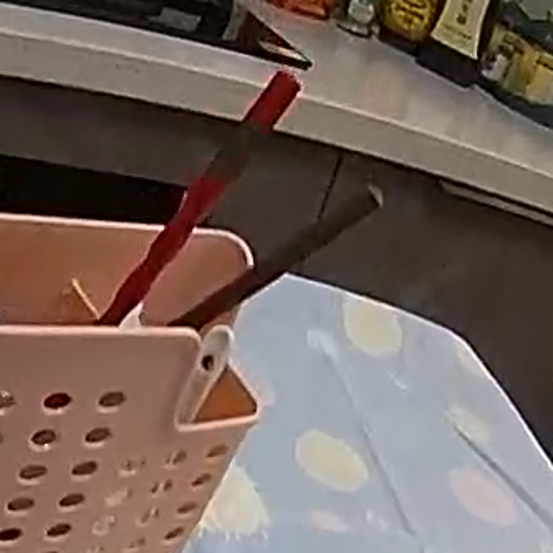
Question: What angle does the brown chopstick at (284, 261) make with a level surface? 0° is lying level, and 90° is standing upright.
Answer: 58°.

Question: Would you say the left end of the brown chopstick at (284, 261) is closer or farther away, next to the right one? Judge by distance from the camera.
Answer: Farther away.

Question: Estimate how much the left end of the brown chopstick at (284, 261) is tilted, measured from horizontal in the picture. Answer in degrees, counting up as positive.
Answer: -34

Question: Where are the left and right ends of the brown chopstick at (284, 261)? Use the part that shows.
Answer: (182, 328) and (384, 193)

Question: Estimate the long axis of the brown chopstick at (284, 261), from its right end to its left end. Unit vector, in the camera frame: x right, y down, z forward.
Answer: [-0.81, 0.53, 0.25]

